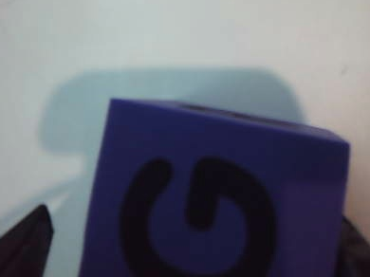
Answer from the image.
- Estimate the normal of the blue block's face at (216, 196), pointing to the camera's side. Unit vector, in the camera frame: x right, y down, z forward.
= [-0.22, 0.05, -0.97]
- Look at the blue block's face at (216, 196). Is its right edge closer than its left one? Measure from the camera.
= Yes.
